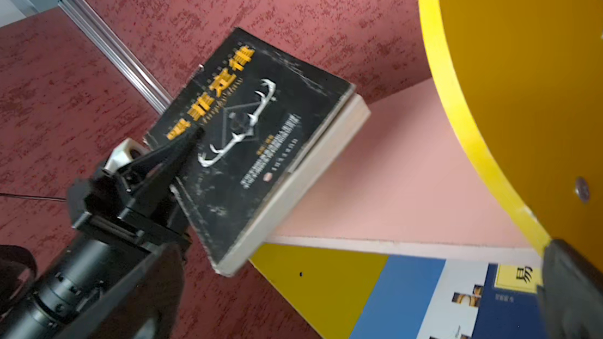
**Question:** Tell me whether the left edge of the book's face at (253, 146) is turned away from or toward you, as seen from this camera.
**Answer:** away

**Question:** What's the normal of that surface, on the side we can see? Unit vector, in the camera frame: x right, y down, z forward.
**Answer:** (-0.59, -0.43, -0.68)

